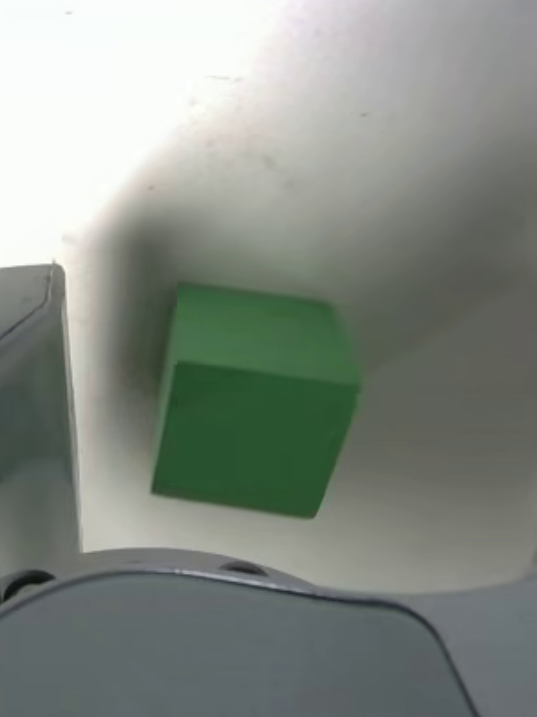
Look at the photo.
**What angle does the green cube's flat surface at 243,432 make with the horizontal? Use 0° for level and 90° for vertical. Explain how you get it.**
Normal (right, down, forward): [0.13, 0.47, -0.87]
Up: [0.10, 0.53, -0.84]
Result: 4 deg

